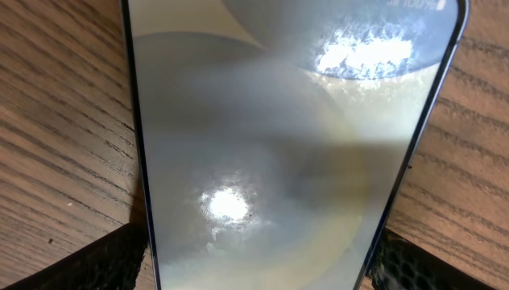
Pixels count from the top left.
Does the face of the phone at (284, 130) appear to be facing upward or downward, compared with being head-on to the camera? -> Down
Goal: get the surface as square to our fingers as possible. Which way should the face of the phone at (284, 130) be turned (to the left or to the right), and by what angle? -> 0 degrees
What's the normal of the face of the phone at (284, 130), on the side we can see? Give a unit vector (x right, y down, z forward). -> [-0.02, 0.41, -0.91]
